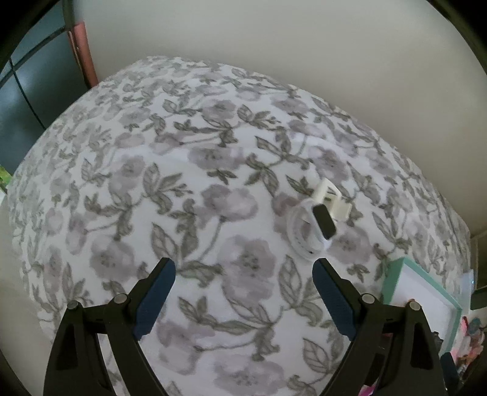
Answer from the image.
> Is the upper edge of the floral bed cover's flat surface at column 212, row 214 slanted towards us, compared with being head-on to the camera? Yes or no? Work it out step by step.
Normal (right, down, forward): [0.06, -0.47, -0.88]
Result: no
